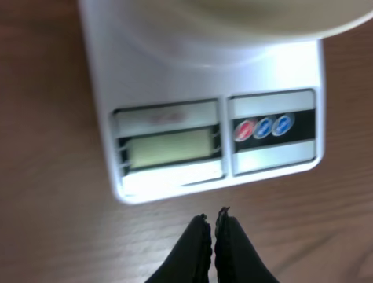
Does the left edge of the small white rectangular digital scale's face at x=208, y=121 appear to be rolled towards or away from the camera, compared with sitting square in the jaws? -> Towards.
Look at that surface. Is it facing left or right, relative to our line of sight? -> Right.
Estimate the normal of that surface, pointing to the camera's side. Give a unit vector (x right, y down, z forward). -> [0.15, 0.16, -0.98]
